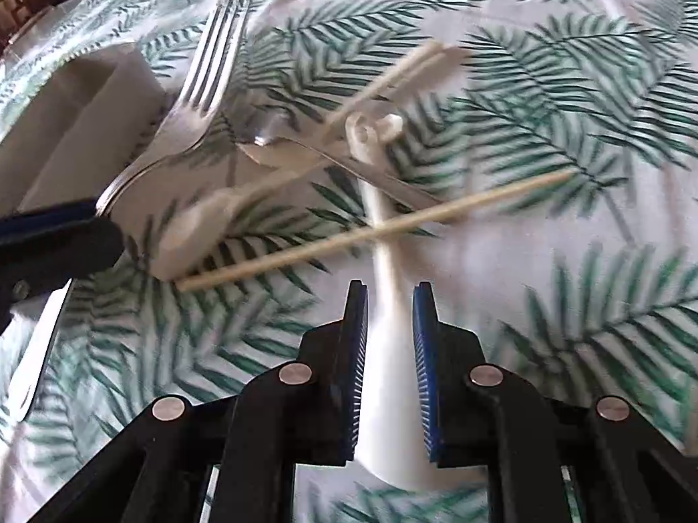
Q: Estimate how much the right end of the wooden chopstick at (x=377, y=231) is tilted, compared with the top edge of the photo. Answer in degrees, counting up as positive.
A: 17
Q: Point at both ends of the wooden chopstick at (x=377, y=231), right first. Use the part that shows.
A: (x=577, y=168) and (x=176, y=288)
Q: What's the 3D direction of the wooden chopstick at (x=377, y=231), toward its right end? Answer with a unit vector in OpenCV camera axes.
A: (0.95, -0.28, -0.10)
